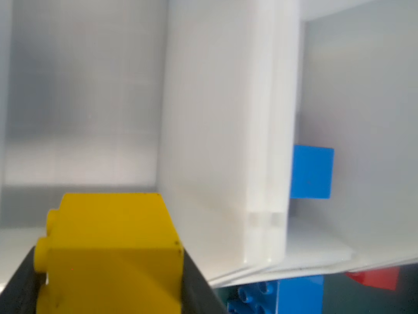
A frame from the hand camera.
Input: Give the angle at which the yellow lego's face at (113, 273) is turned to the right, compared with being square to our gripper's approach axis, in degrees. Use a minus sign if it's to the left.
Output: 5
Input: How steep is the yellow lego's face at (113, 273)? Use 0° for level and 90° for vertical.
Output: 9 deg
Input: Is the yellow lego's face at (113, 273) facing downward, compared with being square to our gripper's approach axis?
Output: No
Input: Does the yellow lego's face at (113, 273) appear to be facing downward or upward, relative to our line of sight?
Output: Downward
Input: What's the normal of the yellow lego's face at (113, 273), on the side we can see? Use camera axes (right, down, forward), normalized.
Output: [0.44, 0.13, -0.89]
